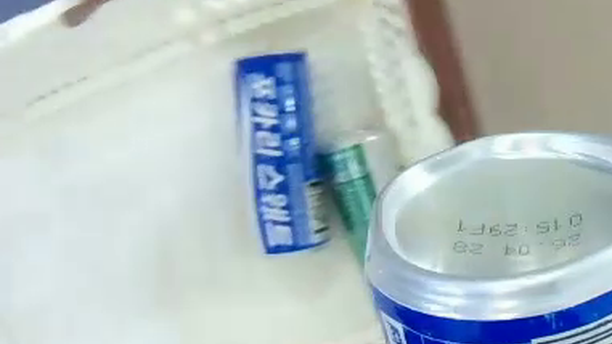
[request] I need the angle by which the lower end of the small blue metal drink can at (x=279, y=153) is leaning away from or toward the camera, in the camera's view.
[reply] 2° away.
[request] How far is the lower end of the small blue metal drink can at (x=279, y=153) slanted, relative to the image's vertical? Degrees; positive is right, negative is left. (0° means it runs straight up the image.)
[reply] 8
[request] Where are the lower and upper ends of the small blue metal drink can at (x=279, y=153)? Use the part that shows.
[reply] (x=294, y=251) and (x=268, y=54)
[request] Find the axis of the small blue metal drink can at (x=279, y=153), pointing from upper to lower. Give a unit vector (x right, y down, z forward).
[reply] (0.14, 0.99, 0.07)
